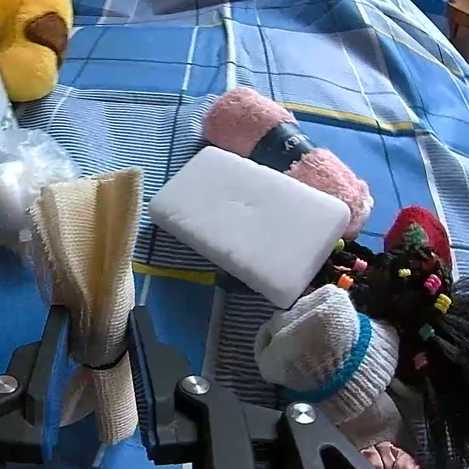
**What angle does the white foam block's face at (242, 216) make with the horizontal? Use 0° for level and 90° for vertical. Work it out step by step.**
Normal (right, down, forward): [-0.24, -0.52, -0.82]
Up: [0.18, -0.54, -0.82]
Result: 24°

